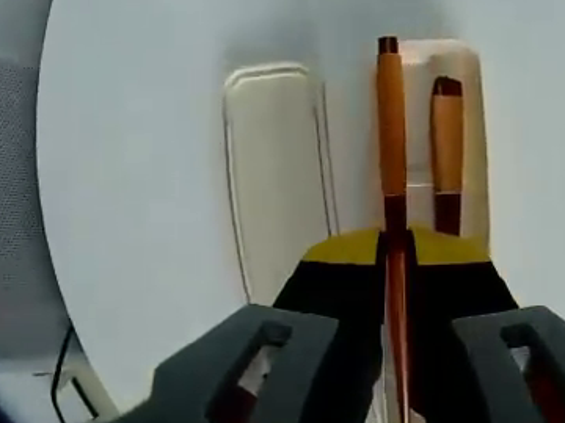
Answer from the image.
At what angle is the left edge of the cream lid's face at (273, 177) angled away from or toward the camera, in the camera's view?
Away from the camera by 20°
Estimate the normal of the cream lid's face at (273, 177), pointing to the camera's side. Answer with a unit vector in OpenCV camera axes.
x=-0.32, y=0.14, z=-0.94
